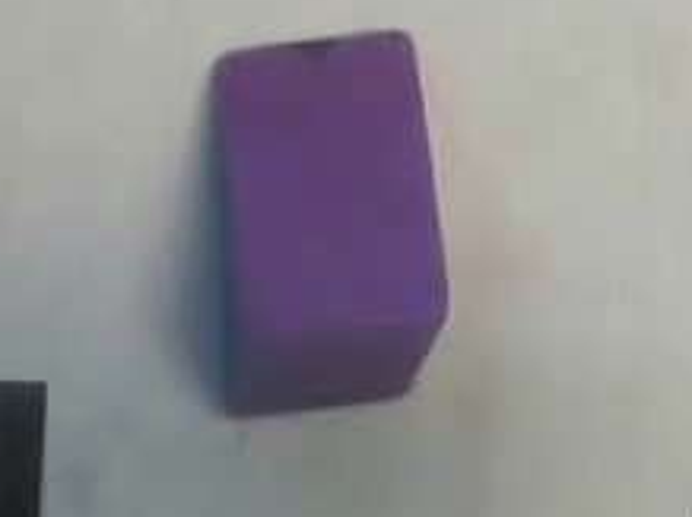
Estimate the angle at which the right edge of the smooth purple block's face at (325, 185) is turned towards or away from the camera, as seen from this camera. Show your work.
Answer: Normal (right, down, forward): [0.07, -0.31, -0.95]
Result: Away from the camera by 4 degrees
